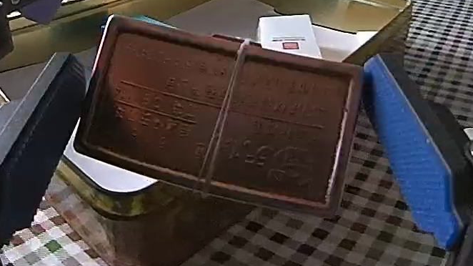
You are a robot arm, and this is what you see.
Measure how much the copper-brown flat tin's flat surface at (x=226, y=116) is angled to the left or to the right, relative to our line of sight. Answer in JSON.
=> {"direction": "left", "degrees": 2}
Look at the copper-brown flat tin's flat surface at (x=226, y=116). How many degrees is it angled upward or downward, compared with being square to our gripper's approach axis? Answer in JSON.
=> {"direction": "up", "degrees": 45}
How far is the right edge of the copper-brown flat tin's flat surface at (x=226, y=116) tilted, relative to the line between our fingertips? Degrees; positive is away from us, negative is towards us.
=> -3
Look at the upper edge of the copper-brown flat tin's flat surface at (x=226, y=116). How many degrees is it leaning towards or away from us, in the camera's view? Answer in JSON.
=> {"direction": "away", "degrees": 7}
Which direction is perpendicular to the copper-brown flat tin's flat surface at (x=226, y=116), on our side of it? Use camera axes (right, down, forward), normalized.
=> x=-0.02, y=-0.08, z=-1.00
